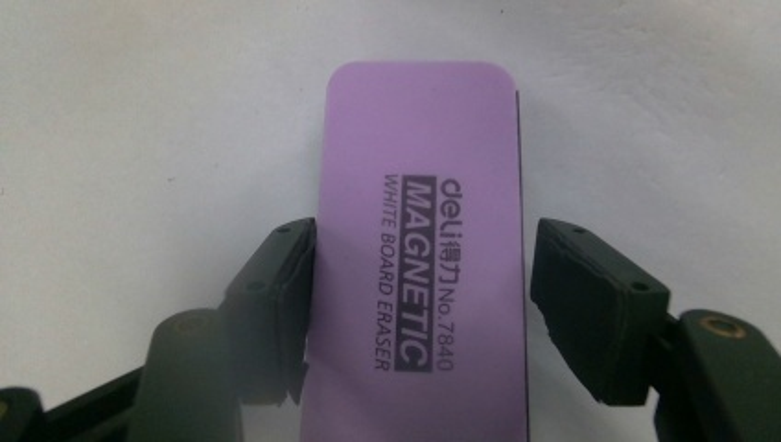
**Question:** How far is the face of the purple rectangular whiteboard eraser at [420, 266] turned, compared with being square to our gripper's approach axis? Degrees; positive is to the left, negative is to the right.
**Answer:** 5

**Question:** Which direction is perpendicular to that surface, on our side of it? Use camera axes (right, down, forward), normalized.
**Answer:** [-0.07, -0.16, -0.98]

